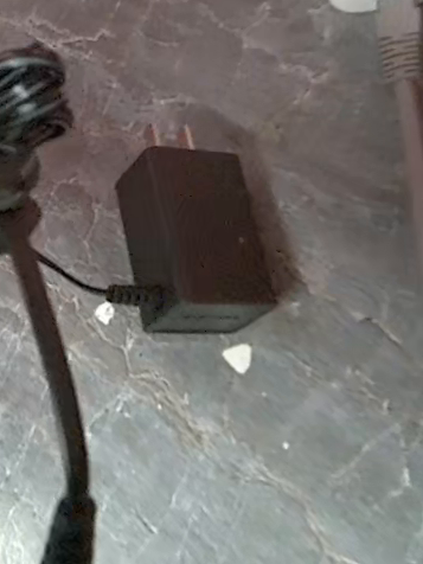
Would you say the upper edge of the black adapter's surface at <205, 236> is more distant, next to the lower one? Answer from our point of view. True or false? true
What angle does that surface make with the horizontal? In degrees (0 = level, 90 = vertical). 54 deg
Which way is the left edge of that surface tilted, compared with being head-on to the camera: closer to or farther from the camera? closer to the camera
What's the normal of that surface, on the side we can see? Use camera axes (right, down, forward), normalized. [0.62, -0.34, -0.71]
